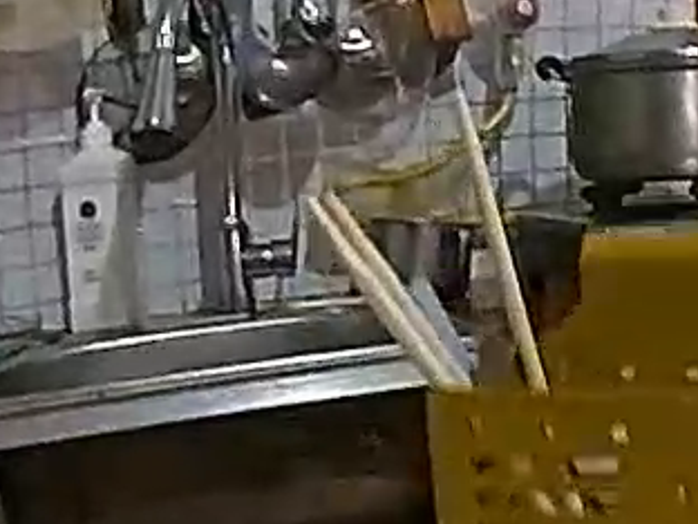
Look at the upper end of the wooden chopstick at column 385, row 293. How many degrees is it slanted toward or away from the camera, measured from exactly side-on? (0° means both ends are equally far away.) toward by 13 deg
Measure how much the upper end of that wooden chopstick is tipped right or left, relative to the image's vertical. left by 35 deg
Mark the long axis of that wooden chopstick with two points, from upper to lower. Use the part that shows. column 313, row 191 and column 458, row 394
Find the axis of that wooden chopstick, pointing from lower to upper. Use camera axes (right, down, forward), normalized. [-0.58, -0.79, -0.18]
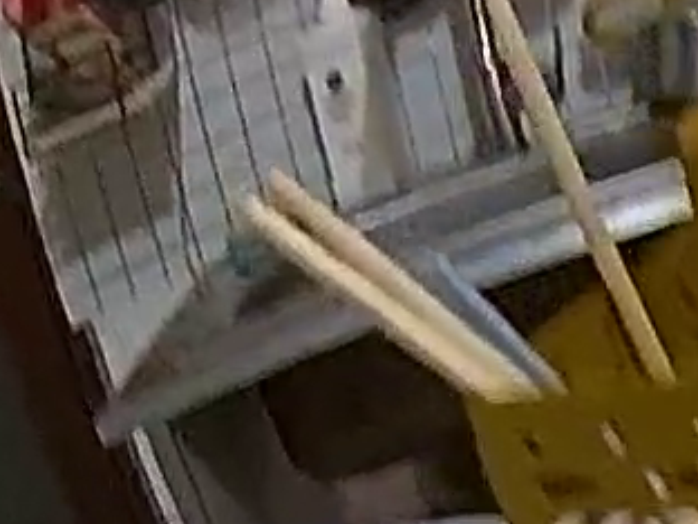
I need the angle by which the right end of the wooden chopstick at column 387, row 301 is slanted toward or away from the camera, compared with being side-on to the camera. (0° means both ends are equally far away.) away by 10 deg
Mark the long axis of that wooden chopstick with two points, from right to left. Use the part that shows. column 523, row 404 and column 255, row 196
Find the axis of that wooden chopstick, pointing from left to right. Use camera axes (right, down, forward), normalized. [0.80, 0.59, 0.13]
